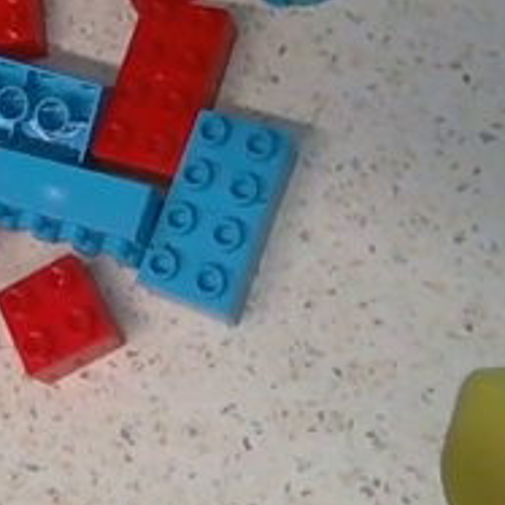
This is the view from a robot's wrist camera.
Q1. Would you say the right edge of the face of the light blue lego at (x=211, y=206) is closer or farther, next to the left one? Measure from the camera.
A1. closer

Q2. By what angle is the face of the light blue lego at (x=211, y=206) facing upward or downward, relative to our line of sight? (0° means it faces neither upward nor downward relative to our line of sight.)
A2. 17 degrees up

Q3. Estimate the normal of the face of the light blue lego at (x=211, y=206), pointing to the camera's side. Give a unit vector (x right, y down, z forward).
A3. (-0.13, -0.25, -0.96)

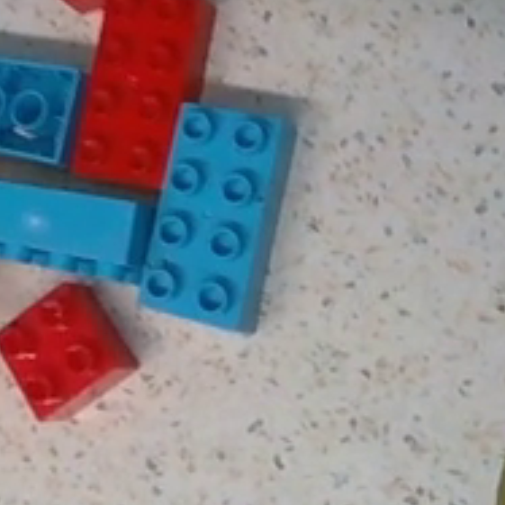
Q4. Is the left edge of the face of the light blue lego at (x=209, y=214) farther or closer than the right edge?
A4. farther

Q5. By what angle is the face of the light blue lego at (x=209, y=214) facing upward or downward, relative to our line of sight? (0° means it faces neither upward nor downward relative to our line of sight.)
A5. 8 degrees up

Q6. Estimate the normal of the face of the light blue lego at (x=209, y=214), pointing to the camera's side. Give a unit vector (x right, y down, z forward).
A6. (-0.23, -0.10, -0.97)

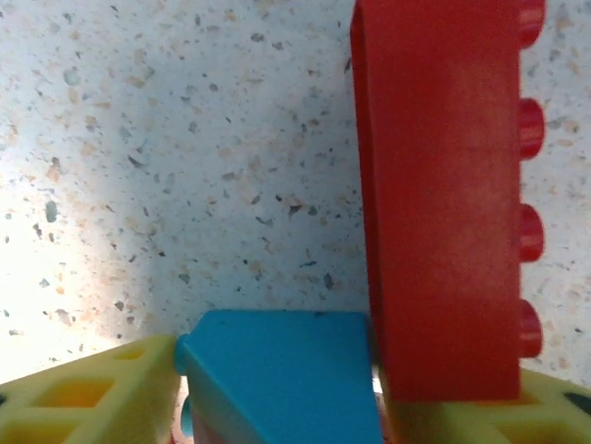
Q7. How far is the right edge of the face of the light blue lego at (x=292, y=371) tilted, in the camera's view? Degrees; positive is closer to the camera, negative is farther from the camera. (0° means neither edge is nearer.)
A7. 4

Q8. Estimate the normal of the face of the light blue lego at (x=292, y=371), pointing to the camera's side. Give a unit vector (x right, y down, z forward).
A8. (-0.05, -0.94, -0.33)

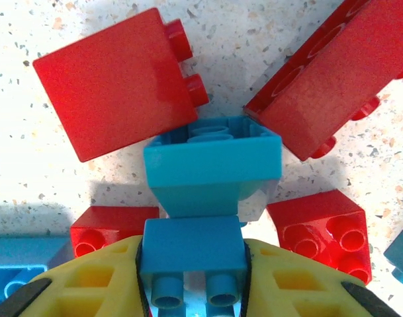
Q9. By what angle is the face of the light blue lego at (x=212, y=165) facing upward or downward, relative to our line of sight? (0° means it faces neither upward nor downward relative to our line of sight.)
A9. 13 degrees down

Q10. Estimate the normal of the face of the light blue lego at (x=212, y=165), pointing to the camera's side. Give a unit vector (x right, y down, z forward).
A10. (-0.03, 0.20, -0.98)

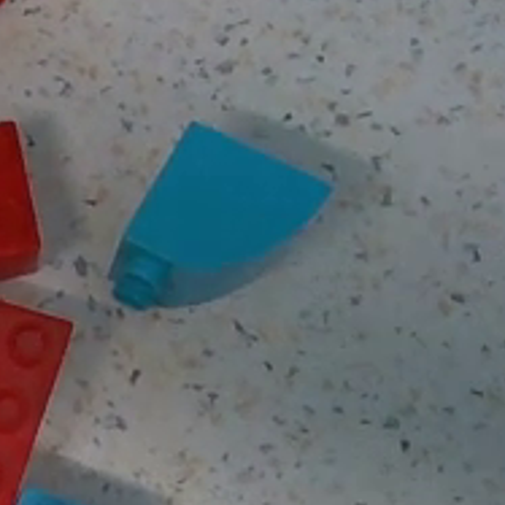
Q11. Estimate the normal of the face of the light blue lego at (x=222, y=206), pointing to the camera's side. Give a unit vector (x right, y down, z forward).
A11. (0.20, -0.27, -0.94)

